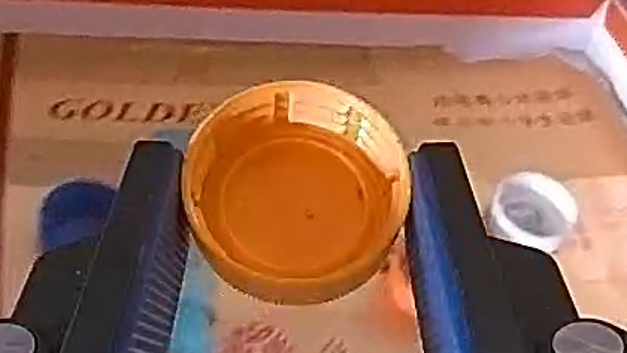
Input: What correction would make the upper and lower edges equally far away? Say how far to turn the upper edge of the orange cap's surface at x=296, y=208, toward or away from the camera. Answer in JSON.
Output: {"turn": "toward", "degrees": 16}
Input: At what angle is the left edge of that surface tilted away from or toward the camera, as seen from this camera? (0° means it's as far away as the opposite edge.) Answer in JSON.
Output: {"direction": "toward", "degrees": 1}
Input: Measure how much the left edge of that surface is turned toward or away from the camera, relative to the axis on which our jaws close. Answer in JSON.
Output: {"direction": "none", "degrees": 0}
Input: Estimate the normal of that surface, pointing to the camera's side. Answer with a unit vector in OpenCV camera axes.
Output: x=0.03, y=-0.31, z=-0.95
